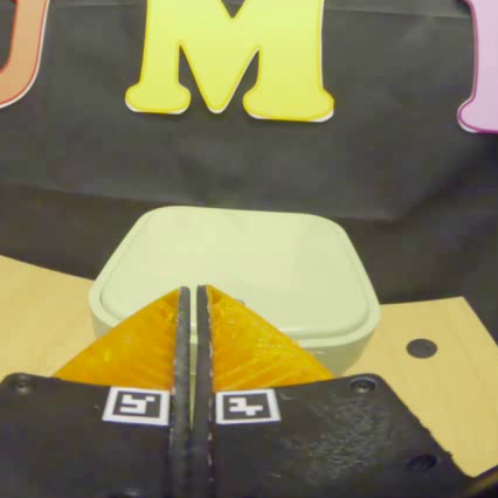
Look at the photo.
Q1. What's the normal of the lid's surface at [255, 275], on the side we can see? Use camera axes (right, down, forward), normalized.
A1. [0.08, -0.83, -0.55]

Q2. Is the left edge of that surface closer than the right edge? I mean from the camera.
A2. Yes.

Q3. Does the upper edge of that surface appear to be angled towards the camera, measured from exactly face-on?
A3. No.

